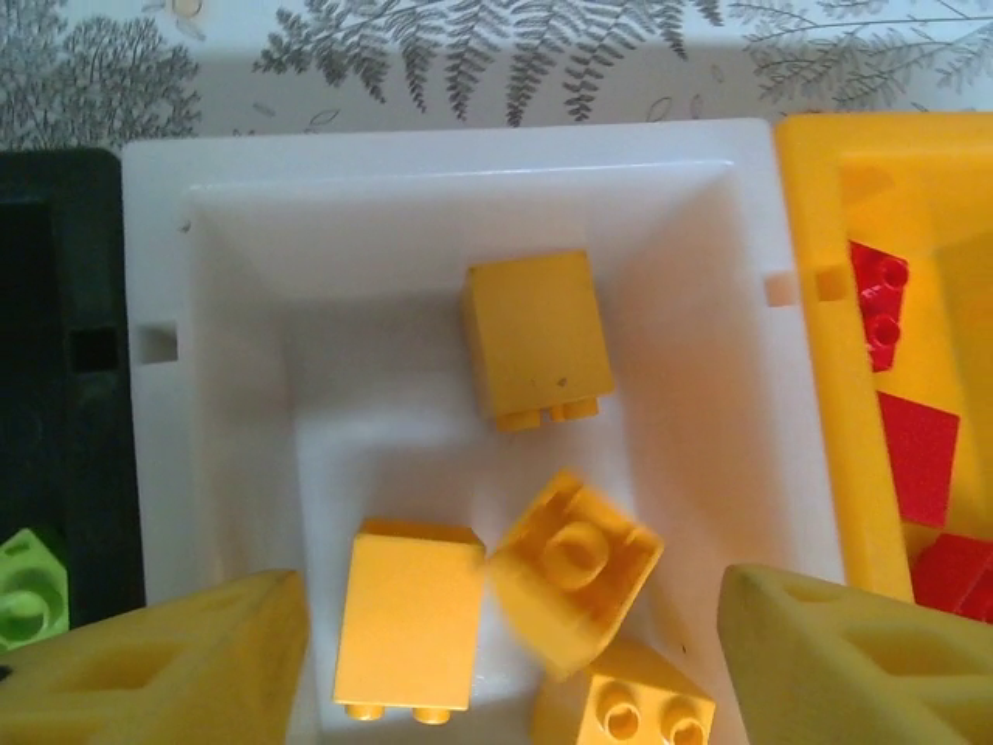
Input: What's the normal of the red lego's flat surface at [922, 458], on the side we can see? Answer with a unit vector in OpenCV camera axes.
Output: x=0.14, y=-0.13, z=-0.98
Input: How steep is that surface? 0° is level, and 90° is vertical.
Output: 1 degree
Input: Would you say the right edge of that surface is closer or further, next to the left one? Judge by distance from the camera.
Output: further
